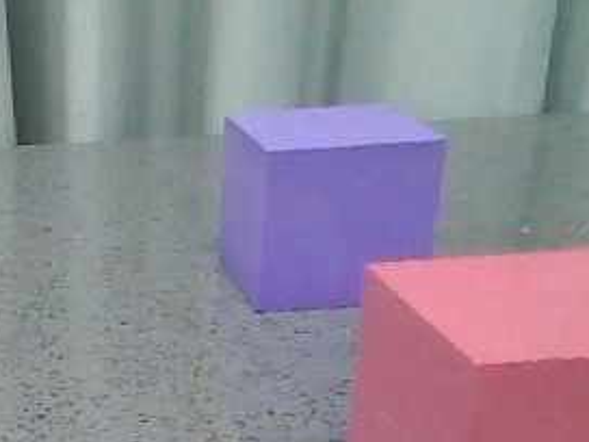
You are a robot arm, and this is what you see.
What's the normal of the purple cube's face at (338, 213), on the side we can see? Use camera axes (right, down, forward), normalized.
(0.27, 0.31, -0.91)
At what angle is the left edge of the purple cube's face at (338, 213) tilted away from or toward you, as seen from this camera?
19 degrees toward.
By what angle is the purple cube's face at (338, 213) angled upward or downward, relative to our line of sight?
19 degrees down.
